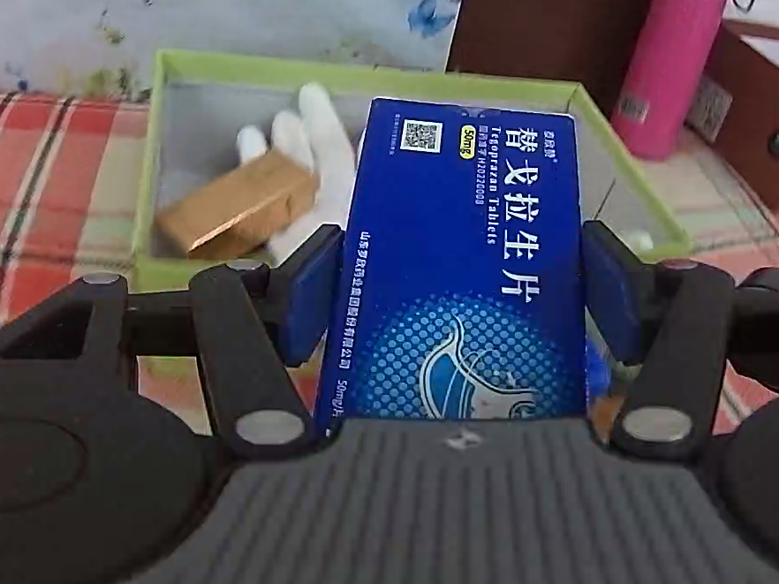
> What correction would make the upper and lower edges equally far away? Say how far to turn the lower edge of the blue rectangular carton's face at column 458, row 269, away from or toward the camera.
Turn it 30° away from the camera.
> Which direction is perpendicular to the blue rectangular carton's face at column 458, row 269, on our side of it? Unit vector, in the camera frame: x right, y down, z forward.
x=-0.03, y=-0.47, z=-0.88
